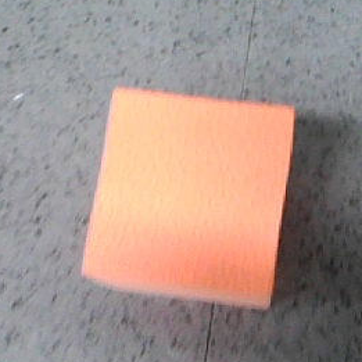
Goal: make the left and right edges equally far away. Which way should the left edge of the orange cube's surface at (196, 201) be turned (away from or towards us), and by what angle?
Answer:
turn it 2 degrees towards us
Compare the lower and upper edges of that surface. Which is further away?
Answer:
upper
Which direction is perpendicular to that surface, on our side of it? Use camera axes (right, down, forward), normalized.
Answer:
x=-0.06, y=-0.24, z=-0.97
